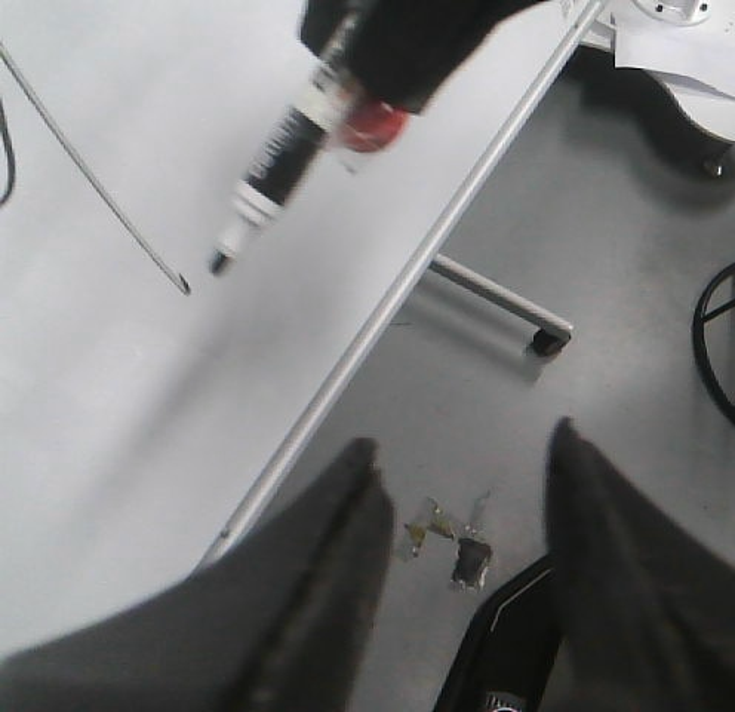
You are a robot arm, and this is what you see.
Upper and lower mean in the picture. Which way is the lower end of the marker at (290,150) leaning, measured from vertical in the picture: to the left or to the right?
to the left
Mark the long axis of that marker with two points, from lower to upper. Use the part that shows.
(215,275) and (367,21)
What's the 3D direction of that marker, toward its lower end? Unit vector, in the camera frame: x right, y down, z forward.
[-0.52, 0.81, 0.27]
